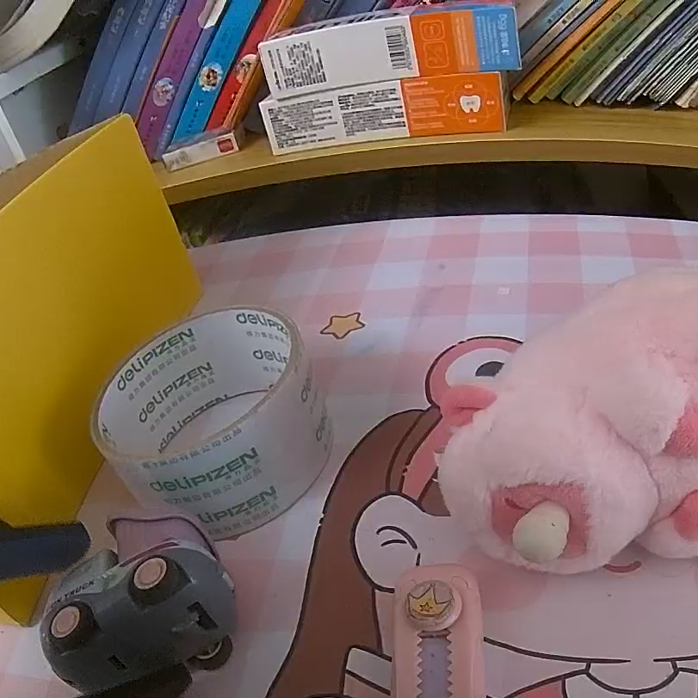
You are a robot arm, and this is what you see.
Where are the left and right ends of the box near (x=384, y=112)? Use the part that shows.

(x=264, y=132) and (x=506, y=102)

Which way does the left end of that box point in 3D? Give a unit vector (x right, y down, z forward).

[-0.94, 0.04, 0.33]

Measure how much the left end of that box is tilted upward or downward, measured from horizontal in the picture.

Downward by 7°

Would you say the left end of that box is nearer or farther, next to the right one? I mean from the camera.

Farther

